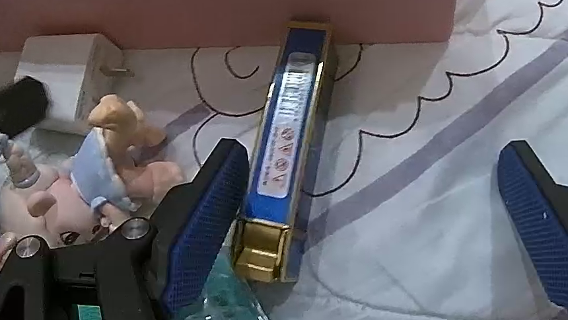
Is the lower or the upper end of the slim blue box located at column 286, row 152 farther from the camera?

Upper.

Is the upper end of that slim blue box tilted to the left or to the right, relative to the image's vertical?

Right.

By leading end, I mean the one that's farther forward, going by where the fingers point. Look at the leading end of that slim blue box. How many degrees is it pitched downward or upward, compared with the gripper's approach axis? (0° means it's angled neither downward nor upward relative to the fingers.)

44 deg up.

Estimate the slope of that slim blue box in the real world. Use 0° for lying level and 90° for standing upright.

0 deg.

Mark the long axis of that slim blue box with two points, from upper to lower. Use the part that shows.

column 315, row 21 and column 262, row 282

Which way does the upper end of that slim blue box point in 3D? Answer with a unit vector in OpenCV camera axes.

(0.20, -0.95, 0.22)

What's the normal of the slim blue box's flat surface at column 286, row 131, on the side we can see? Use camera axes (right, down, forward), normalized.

(-0.22, -0.27, -0.94)

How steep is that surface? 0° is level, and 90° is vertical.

4 deg.

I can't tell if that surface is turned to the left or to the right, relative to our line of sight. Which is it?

Left.

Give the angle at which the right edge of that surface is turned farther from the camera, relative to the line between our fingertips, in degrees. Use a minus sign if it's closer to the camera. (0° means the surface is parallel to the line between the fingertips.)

-2

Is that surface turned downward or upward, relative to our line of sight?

Up.

